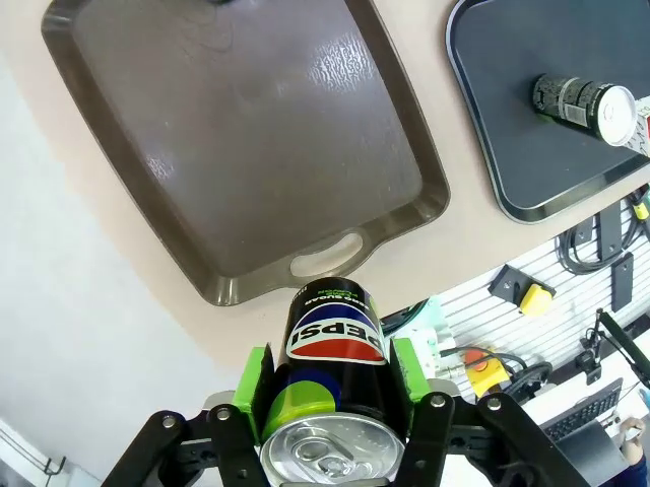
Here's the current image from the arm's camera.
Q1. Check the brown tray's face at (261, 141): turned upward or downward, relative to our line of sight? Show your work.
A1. Normal (right, down, forward): (0.03, 0.47, -0.88)
Result: downward

